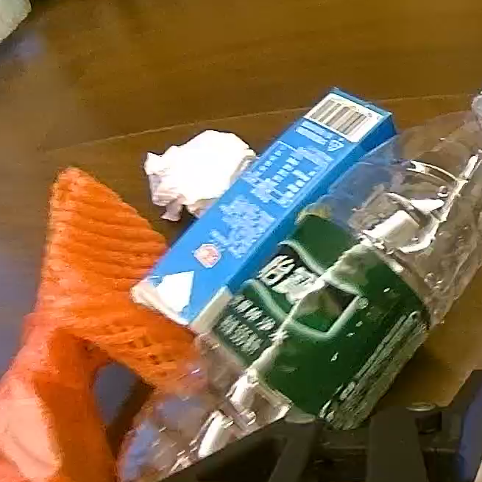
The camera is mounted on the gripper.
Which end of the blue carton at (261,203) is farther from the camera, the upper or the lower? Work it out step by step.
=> Ends: upper (373,92); lower (161,324)
Axis, lower to upper (right, down, forward): [0.68, -0.73, 0.11]
Result: The upper end
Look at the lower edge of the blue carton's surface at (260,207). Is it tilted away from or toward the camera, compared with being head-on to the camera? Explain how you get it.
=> Normal (right, down, forward): [-0.46, -0.54, -0.71]
Result: Toward the camera
